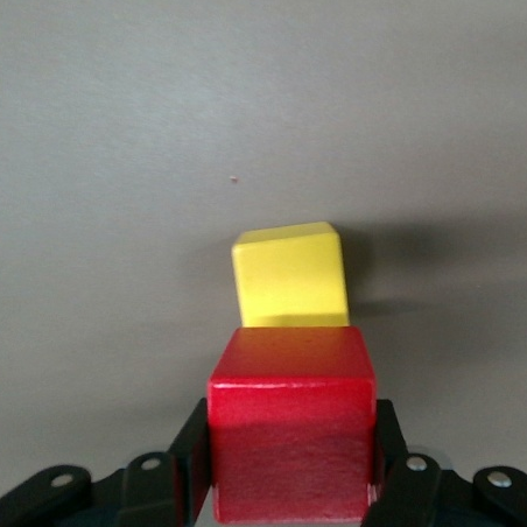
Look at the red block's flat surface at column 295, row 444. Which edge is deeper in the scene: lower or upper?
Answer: Lower
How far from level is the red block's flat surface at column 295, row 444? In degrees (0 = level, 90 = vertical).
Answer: 5°
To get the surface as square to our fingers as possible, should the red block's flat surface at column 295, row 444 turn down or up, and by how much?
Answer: Turn it up by 2°
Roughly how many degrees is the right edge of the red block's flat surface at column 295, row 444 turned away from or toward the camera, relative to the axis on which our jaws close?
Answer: Away by 1°
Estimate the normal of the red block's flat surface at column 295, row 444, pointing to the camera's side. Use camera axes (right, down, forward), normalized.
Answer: (-0.12, 0.15, -0.98)
